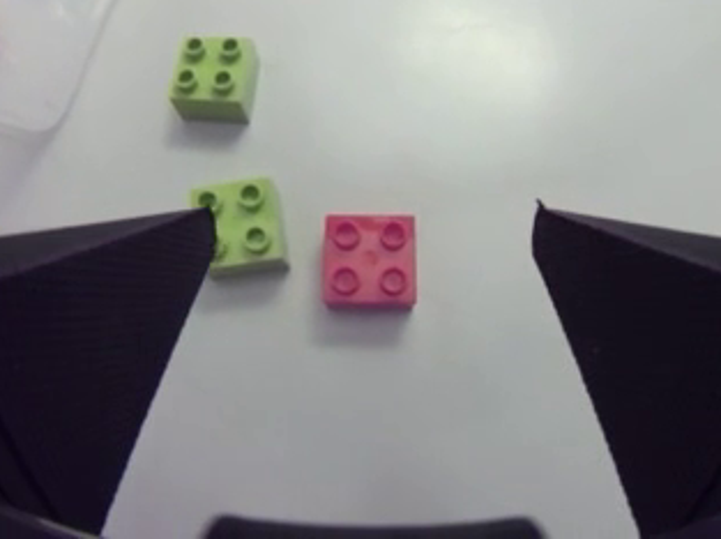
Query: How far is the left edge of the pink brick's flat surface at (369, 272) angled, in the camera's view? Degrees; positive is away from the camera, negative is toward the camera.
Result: 2
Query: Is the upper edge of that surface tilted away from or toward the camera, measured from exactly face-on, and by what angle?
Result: 9° away from the camera
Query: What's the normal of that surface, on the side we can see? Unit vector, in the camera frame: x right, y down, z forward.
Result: [-0.05, -0.16, -0.98]
